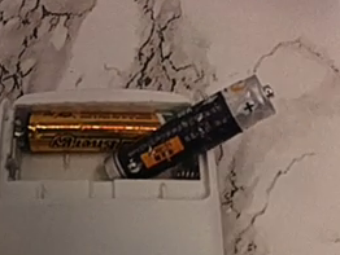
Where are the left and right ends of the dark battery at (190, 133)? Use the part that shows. (110, 179) and (271, 89)
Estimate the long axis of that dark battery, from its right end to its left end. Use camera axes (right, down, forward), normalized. [-0.85, 0.51, 0.12]
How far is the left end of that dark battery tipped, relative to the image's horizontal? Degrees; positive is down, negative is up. 29
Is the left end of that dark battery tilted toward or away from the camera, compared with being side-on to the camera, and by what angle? away from the camera by 5 deg
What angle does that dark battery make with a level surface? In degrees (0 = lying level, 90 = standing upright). 15 deg
